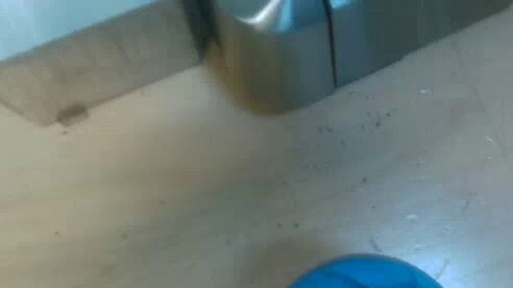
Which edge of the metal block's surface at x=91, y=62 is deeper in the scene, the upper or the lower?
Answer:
the lower edge
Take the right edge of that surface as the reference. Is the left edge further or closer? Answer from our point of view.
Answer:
closer
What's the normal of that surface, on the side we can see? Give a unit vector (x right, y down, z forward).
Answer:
x=0.39, y=0.90, z=-0.20
